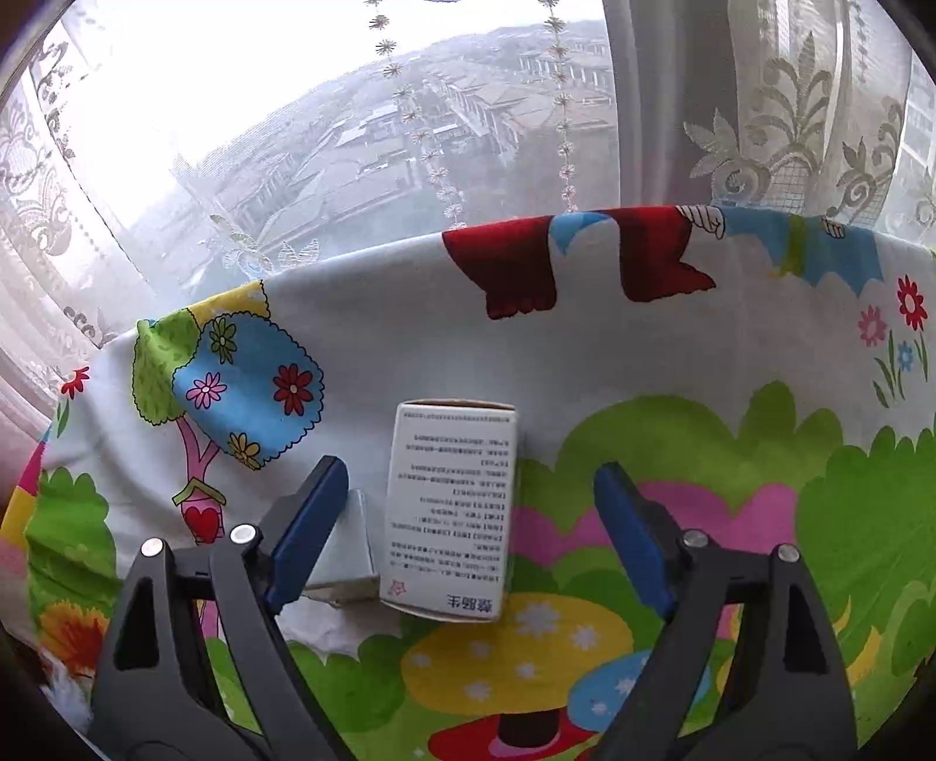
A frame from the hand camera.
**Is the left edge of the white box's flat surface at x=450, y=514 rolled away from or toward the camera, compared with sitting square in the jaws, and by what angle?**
away by 12°

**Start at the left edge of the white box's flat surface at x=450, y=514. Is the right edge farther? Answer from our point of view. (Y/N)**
N

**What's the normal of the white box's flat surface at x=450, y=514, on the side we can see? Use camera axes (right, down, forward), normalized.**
x=-0.23, y=-0.32, z=-0.92

